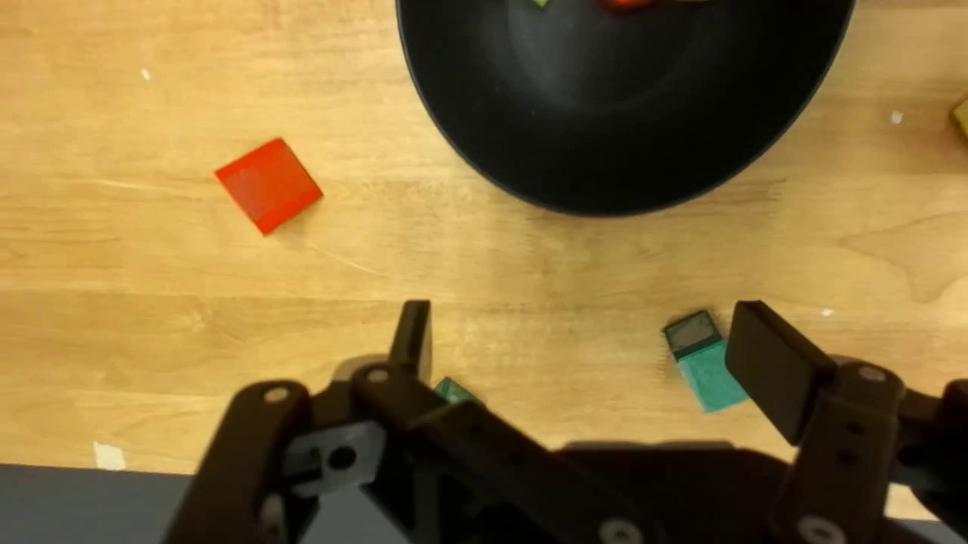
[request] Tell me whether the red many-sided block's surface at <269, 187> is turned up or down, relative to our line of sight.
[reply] up
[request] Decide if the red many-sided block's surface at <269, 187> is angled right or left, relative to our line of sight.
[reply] right
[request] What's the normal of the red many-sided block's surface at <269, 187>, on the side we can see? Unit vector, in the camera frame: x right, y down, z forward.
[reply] (0.69, -0.22, -0.69)
